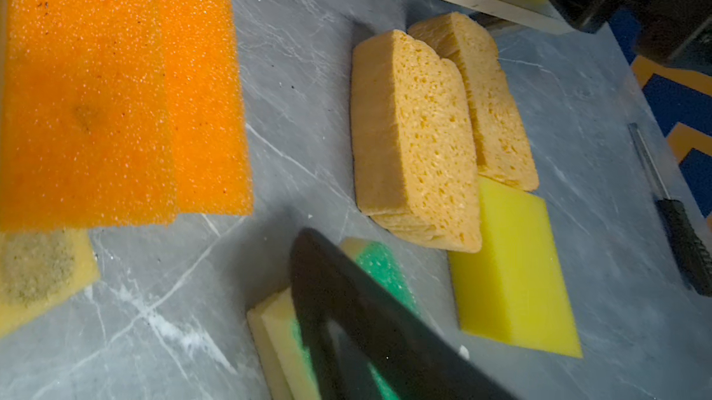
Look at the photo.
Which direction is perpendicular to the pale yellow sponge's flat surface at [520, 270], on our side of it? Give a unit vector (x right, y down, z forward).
[0.80, -0.07, -0.59]
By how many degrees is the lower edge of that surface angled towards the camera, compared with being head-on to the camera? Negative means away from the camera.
6
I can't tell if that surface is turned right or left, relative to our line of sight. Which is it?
right
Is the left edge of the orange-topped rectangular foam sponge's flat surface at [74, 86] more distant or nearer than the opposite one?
nearer
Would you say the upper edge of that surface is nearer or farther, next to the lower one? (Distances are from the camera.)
farther
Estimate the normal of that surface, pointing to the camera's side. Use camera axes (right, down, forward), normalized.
[0.80, -0.09, -0.59]
